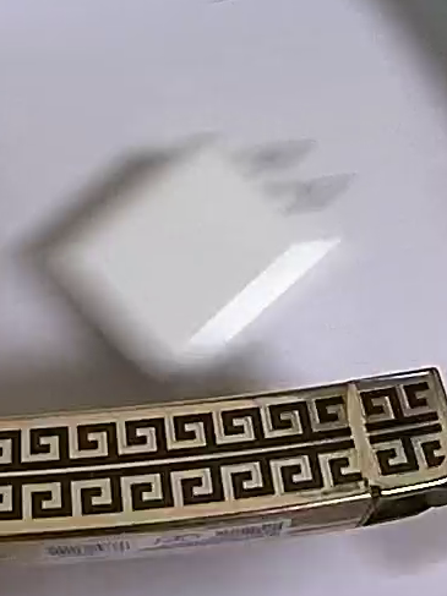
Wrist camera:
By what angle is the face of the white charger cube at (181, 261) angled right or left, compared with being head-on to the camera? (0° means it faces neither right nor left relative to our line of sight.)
5° left.
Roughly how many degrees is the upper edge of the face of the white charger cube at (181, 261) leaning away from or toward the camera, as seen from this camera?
18° away from the camera.
